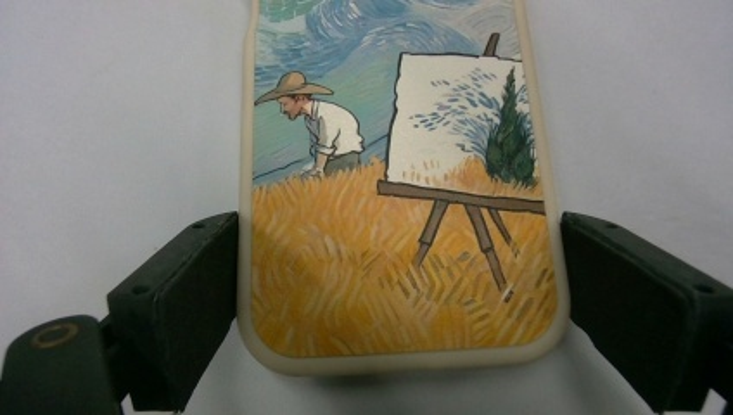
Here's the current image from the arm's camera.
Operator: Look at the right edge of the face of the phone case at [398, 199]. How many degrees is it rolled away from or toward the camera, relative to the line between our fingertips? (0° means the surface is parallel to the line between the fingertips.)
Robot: 0 degrees.
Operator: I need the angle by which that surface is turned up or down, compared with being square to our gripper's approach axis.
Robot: Up by 27 degrees.
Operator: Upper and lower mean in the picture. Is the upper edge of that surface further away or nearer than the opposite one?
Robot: Further away.
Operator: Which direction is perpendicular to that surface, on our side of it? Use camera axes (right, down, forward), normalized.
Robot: (0.00, -0.16, -0.99)
